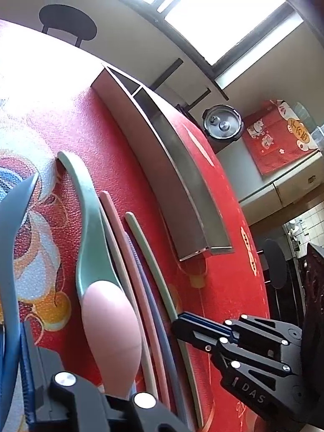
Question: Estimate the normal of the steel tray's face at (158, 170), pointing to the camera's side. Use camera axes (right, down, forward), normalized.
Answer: [-0.62, 0.01, -0.78]

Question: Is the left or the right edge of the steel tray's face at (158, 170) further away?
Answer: left

